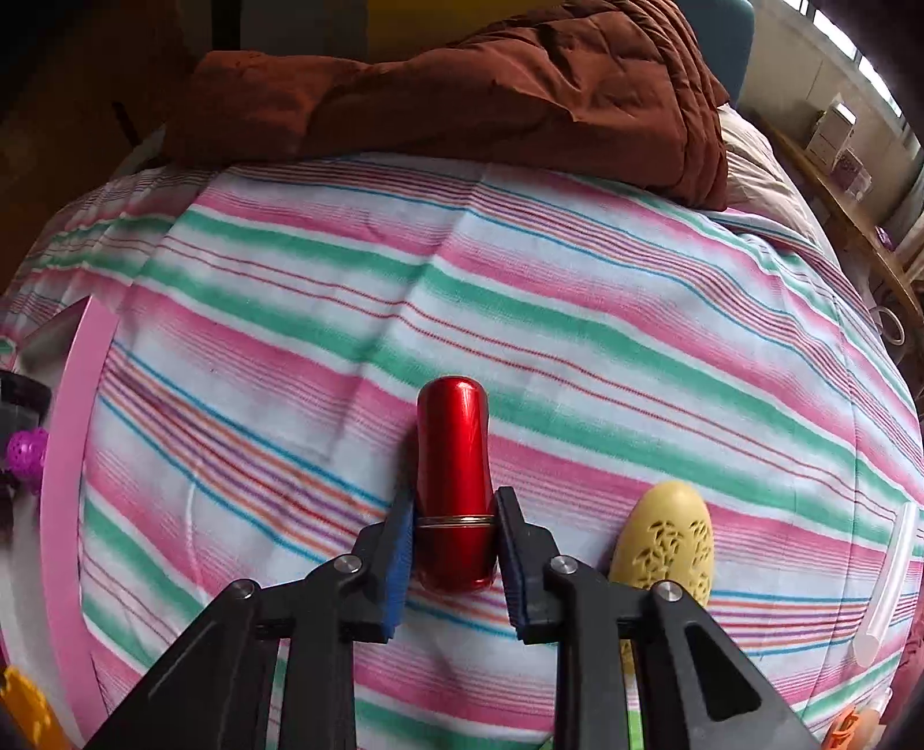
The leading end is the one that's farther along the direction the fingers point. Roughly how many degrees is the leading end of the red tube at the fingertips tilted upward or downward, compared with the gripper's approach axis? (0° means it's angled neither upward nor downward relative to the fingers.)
52 deg up.
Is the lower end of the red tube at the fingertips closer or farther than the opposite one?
Closer.
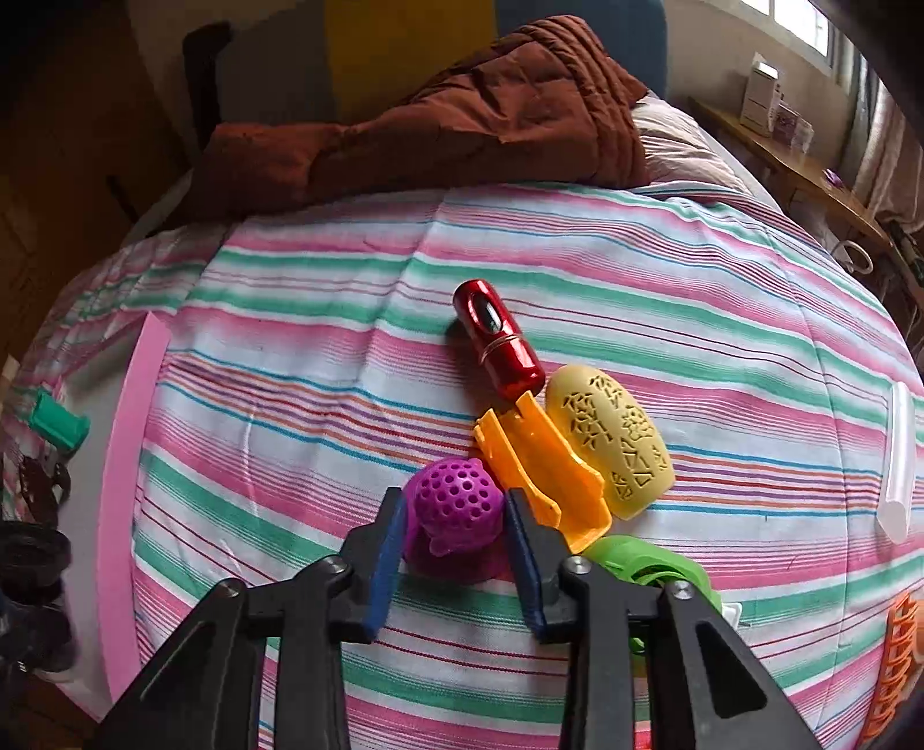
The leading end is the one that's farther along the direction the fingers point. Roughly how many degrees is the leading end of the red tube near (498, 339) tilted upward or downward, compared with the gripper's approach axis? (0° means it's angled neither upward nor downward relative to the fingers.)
48 deg up.
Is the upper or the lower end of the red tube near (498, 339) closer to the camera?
Lower.
